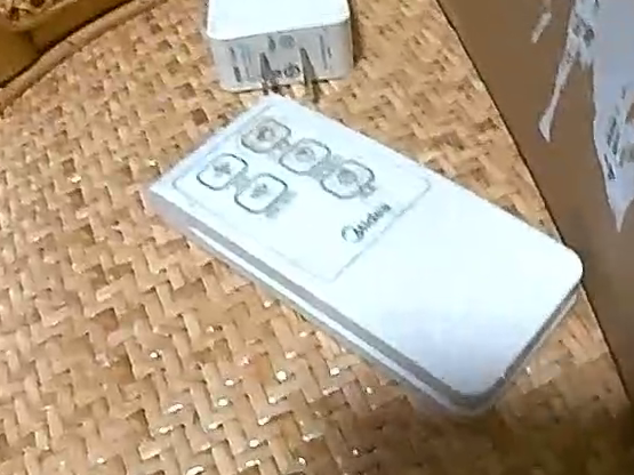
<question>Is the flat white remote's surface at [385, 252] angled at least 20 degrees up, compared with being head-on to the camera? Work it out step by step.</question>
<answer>Normal (right, down, forward): (-0.11, -0.64, -0.76)
Result: yes</answer>
